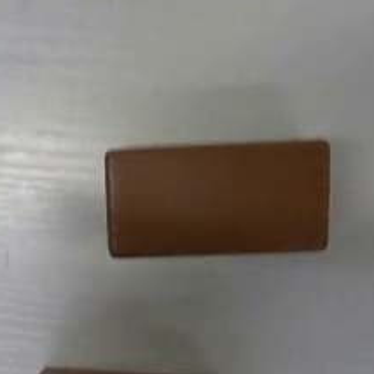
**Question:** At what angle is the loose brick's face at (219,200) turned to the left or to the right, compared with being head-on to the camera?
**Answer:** Right by 4 degrees

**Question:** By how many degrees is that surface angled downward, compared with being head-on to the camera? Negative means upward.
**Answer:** 2

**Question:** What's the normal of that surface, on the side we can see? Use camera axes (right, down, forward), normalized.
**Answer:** [0.02, 0.01, -1.00]

